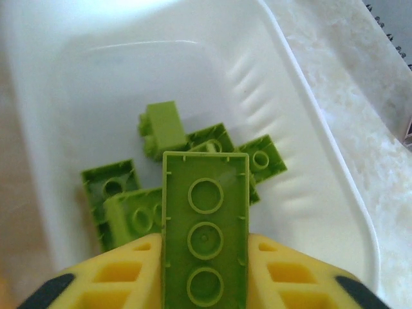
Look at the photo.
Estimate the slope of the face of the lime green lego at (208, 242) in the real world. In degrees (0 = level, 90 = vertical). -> 17°
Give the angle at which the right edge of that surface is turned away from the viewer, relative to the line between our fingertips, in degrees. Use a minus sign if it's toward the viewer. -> 3
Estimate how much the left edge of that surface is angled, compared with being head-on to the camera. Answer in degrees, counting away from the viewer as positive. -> -5
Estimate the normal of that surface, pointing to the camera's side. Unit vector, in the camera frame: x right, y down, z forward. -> x=0.07, y=-0.21, z=-0.98
